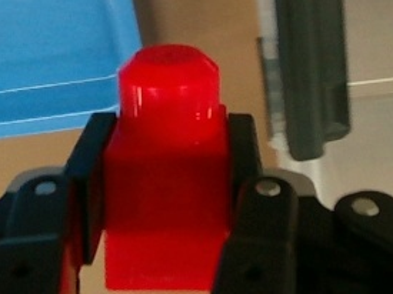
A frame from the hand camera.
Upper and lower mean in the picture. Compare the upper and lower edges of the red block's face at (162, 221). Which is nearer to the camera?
The upper edge.
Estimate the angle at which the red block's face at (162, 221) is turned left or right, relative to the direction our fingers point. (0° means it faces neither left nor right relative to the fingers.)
0°.
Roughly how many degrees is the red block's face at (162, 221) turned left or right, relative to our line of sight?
Left by 4°.
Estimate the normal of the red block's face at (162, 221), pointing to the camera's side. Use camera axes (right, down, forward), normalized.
x=-0.01, y=0.31, z=-0.95
